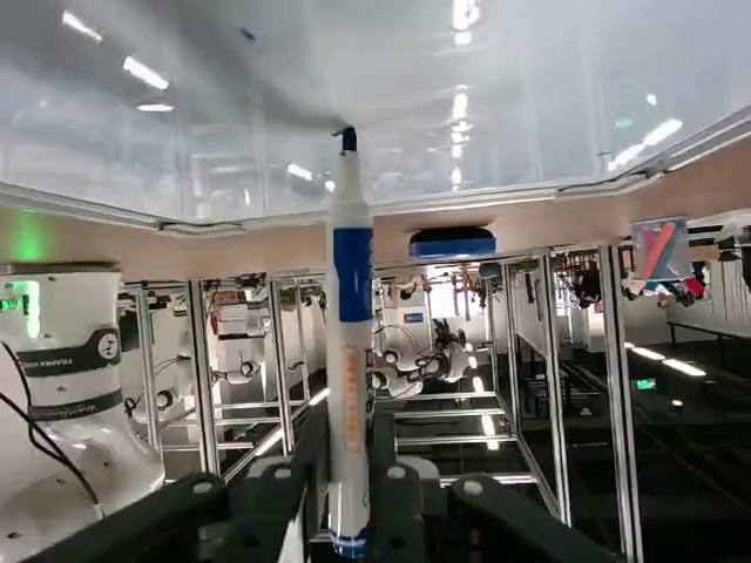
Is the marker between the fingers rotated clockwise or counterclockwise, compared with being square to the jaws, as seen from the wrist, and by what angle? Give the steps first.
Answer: Ends: upper <351, 127>; lower <347, 558>
Axis, lower to upper (right, down, forward): [0.01, -1.00, -0.08]
Fingers: [0.02, -0.11, 0.99]
Result: clockwise by 1 degree
